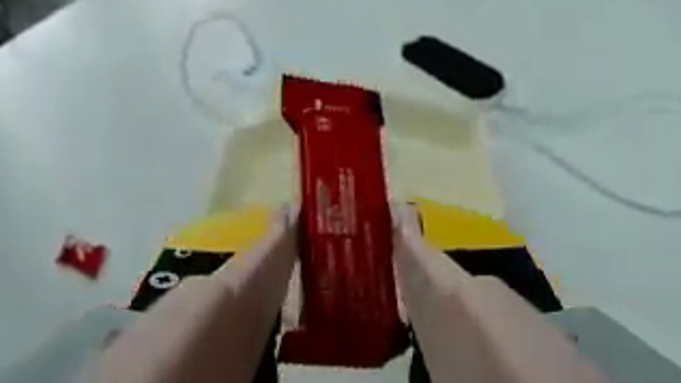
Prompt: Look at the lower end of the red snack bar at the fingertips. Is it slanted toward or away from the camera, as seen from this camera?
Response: toward the camera

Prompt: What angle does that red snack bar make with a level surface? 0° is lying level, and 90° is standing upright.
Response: 13 deg

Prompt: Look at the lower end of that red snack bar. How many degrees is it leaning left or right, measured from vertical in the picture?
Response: right by 3 deg

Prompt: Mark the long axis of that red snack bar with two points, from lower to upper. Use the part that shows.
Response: (352,368) and (337,73)

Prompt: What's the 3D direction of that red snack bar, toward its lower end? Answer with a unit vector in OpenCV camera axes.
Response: (0.04, 0.90, -0.43)

